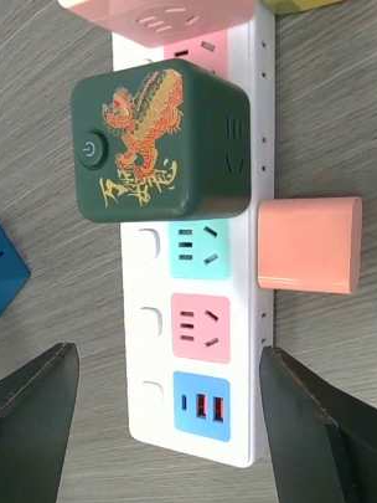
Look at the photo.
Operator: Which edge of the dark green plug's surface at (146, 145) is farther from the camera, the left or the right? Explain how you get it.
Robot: Normal (right, down, forward): [-0.48, 0.09, -0.87]
Result: Left
